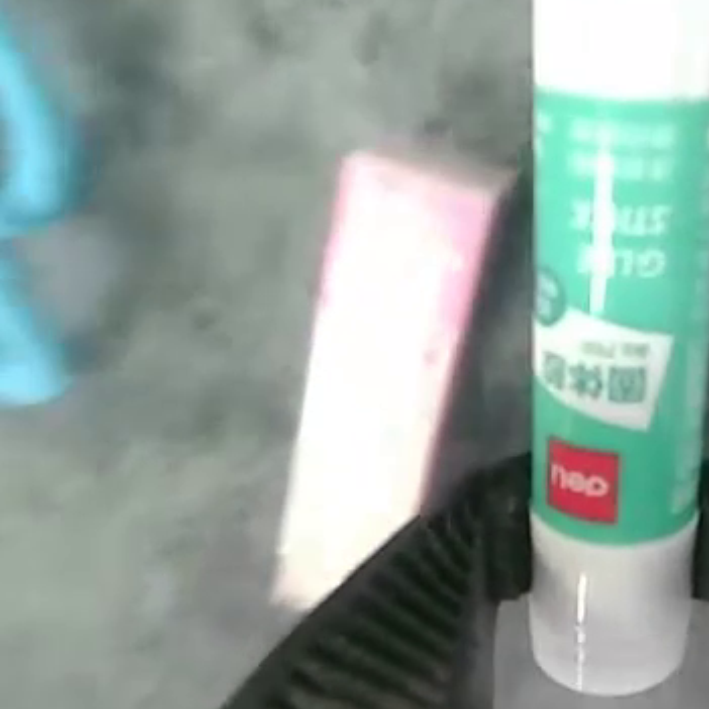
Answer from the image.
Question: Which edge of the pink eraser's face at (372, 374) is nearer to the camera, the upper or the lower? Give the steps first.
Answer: Normal (right, down, forward): [-0.34, 0.38, -0.86]
Result: Upper.

